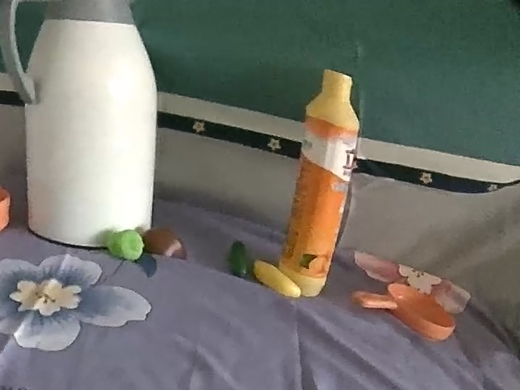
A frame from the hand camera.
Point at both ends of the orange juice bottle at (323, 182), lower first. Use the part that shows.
(296, 292) and (339, 72)

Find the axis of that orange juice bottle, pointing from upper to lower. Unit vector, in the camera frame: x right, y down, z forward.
[-0.23, 0.95, 0.20]

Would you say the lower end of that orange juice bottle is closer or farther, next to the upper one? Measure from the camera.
Farther.

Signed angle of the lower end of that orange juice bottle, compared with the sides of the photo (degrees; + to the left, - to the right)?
11

